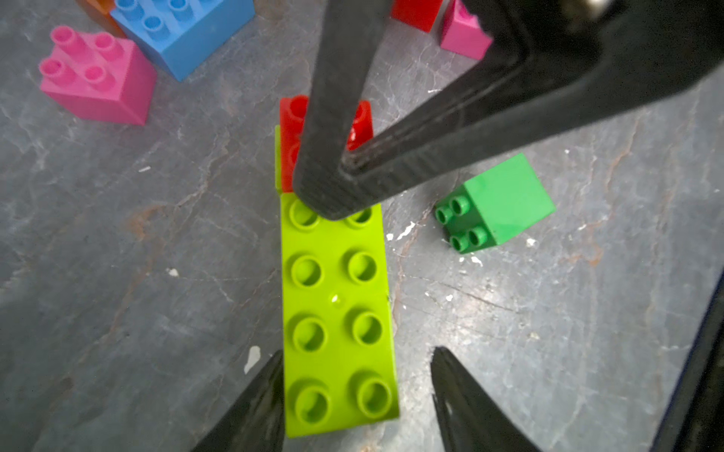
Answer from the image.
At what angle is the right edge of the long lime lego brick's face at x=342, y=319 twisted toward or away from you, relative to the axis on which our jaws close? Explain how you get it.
Normal (right, down, forward): [0.10, -0.19, -0.98]
Line between the fingertips: [1.00, 0.00, 0.01]
Result: 6° away from me.
